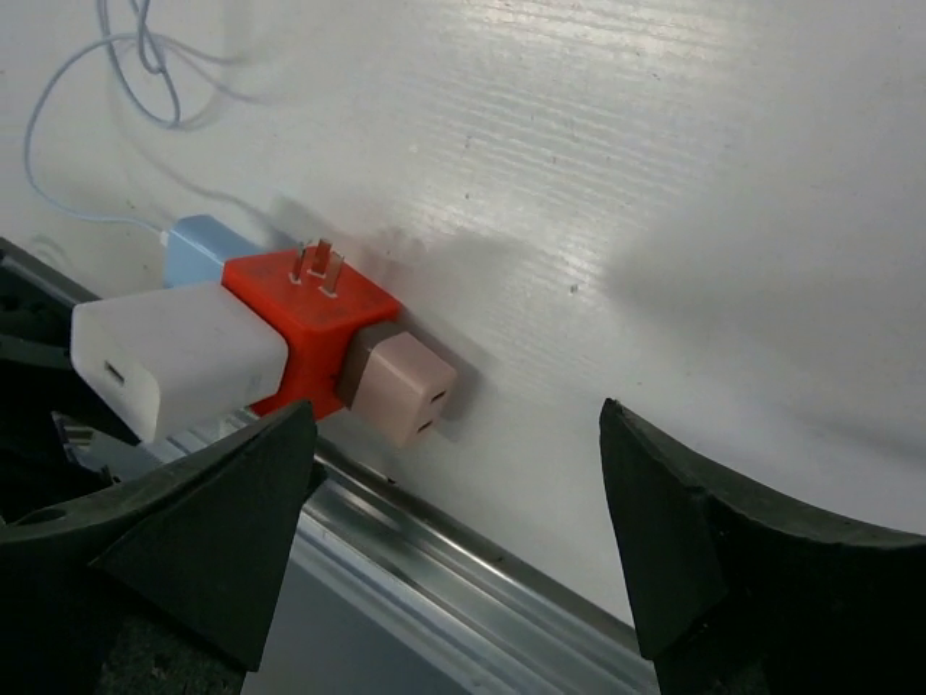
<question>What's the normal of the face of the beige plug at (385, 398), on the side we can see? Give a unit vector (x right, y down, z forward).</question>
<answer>[-0.47, 0.30, -0.83]</answer>
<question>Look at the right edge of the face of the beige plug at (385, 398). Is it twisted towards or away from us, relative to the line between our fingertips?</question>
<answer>towards</answer>
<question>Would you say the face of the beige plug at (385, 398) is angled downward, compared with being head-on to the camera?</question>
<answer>yes</answer>
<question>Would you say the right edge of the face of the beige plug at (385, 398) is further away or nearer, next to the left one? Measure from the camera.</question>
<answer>nearer</answer>
